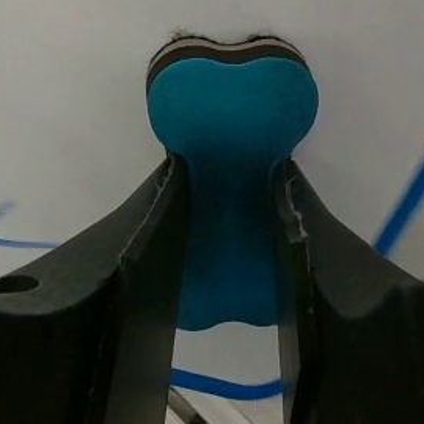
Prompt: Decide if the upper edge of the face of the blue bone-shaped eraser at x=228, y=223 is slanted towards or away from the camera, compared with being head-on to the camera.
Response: Towards

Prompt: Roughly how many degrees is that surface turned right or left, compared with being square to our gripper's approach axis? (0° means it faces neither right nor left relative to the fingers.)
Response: Right by 8 degrees

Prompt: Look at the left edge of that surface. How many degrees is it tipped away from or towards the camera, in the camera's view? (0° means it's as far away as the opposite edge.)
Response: Towards by 6 degrees

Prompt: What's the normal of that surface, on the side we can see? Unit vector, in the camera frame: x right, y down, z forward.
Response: x=0.06, y=0.56, z=-0.83

